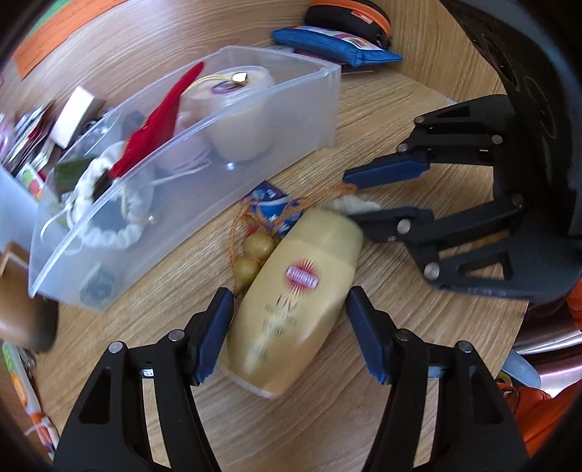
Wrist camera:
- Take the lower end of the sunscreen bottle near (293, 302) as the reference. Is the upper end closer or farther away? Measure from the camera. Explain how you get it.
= Ends: upper (335, 210); lower (248, 390)
Axis, lower to upper (right, down, forward): x=0.43, y=-0.82, z=0.39
Result: Farther away
